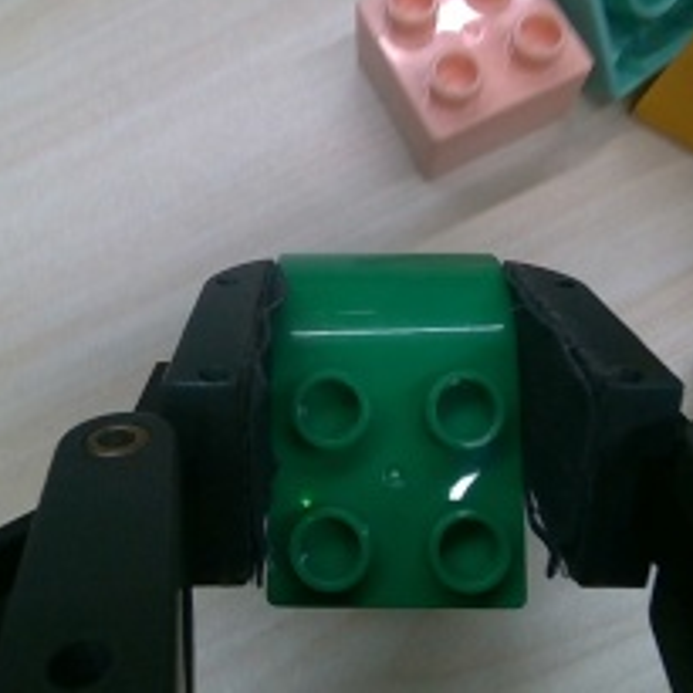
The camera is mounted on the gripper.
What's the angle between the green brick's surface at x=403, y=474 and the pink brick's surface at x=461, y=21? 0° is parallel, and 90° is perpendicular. 5 degrees
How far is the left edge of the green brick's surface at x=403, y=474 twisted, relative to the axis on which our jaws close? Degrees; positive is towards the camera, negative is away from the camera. -1
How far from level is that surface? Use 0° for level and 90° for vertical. 8 degrees
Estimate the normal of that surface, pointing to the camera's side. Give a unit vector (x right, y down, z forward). x=0.00, y=-0.03, z=-1.00
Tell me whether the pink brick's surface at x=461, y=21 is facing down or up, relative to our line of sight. up
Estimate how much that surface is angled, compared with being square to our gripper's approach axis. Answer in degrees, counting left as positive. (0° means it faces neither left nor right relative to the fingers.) 5
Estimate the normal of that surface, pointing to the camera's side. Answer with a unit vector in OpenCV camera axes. x=-0.05, y=-0.10, z=-0.99
